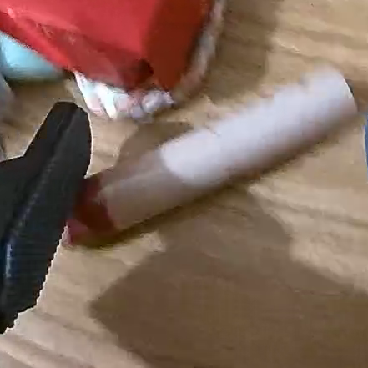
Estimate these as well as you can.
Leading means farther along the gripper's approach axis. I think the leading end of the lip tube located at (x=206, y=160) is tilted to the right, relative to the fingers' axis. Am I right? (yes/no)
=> yes
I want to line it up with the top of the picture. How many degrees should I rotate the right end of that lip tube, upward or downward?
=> turn it down by 26°
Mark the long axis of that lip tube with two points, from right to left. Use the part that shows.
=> (x=349, y=86) and (x=60, y=225)
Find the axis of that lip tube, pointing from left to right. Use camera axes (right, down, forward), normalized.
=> [0.90, -0.44, 0.06]
